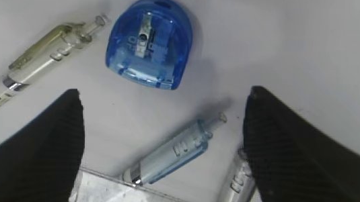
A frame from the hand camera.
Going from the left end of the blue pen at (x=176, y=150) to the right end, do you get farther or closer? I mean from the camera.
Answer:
closer
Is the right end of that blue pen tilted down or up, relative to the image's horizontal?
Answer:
up
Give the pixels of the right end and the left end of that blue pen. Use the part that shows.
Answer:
(x=225, y=115) and (x=124, y=188)
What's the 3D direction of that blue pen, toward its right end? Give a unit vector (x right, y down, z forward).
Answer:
[0.74, -0.56, -0.37]
